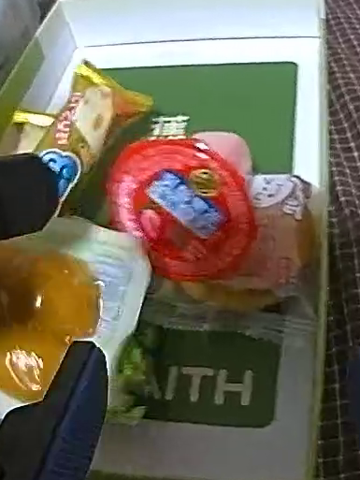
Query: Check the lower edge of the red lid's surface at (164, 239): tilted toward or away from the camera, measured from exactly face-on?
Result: Away
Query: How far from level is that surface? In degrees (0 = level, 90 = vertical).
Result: 48°
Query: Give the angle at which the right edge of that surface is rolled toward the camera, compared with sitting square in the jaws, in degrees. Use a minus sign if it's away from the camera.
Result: 11
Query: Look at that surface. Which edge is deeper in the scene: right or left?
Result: Left
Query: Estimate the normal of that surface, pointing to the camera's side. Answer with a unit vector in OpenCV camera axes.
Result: x=-0.26, y=0.19, z=-0.95
